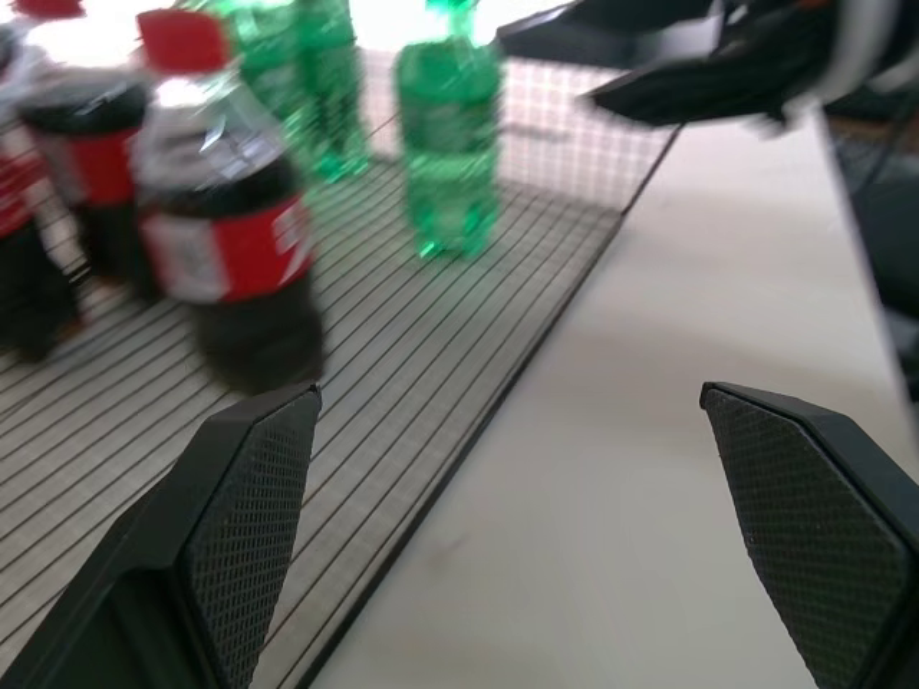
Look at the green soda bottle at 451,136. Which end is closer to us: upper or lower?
the upper end

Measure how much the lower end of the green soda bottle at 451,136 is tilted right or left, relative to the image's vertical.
3 degrees right

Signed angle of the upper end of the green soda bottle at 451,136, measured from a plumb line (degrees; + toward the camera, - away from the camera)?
0

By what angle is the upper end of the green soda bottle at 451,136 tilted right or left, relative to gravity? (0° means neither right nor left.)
3 degrees left

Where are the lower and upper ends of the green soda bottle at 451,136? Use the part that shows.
456,255 and 445,0

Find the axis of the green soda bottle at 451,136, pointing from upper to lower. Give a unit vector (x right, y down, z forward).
(0.04, 0.76, 0.65)

